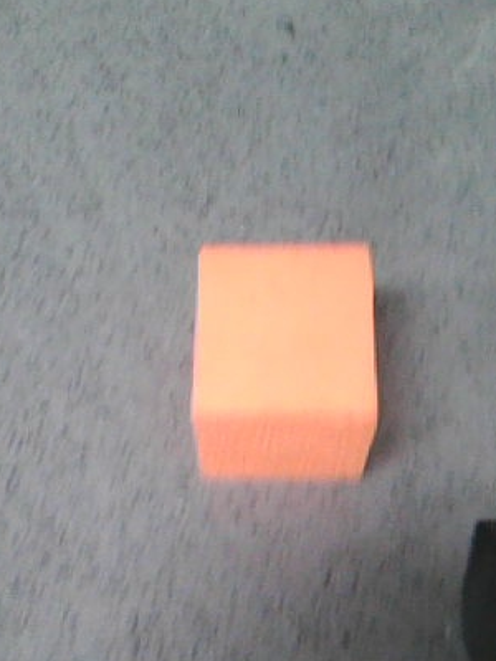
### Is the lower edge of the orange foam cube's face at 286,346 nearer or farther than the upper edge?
Nearer

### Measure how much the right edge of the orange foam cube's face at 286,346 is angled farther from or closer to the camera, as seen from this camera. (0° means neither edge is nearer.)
Farther by 3 degrees

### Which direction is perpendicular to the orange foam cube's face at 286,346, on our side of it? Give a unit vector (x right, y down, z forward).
[0.00, -0.48, -0.88]

